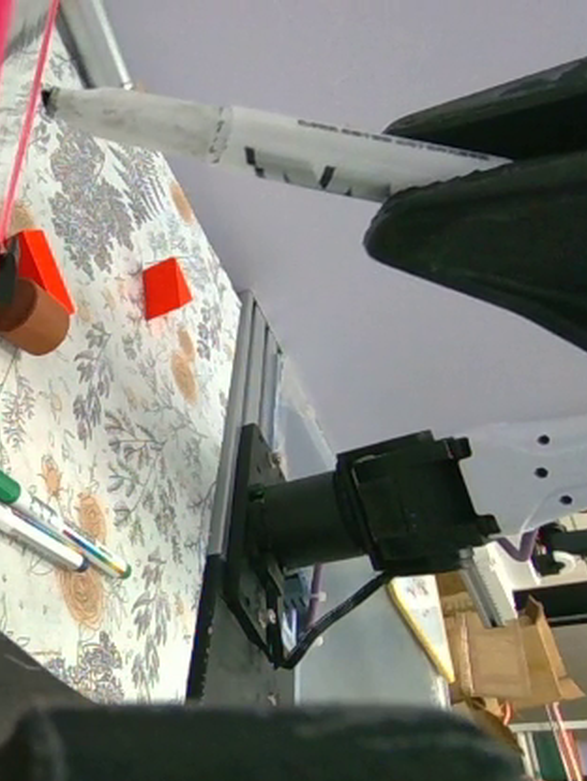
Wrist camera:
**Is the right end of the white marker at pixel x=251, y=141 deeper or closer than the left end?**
deeper

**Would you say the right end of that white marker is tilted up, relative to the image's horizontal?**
no

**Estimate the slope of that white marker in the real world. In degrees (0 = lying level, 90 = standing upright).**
44°

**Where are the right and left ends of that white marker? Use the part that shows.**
x=495, y=188 and x=42, y=101

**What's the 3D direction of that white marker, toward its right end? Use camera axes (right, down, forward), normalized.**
[0.91, 0.24, 0.33]

